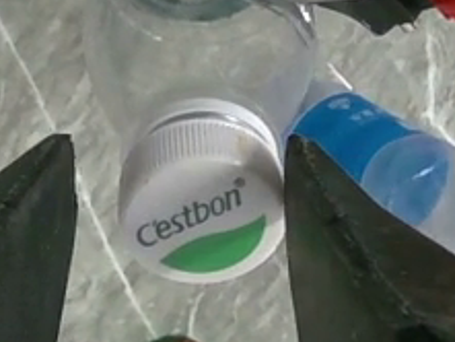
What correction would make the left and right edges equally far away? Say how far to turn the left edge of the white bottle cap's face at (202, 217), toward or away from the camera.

Turn it away from the camera by 3 degrees.

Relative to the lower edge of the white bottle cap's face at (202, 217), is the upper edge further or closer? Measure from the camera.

Closer.

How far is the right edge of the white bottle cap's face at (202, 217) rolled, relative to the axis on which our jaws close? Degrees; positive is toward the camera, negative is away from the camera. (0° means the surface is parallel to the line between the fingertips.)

-3

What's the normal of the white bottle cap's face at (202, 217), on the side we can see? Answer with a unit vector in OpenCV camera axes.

[0.07, 0.56, -0.83]

